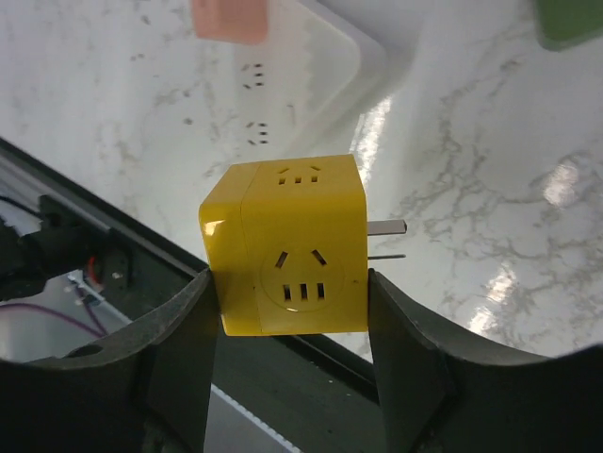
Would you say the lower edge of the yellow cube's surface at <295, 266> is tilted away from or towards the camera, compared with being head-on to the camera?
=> away
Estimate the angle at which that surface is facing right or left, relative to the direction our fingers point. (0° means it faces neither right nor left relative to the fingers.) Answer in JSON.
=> {"direction": "left", "degrees": 4}
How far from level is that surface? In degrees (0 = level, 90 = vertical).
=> 27 degrees
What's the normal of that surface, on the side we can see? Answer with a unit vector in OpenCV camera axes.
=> [-0.05, 0.35, -0.94]
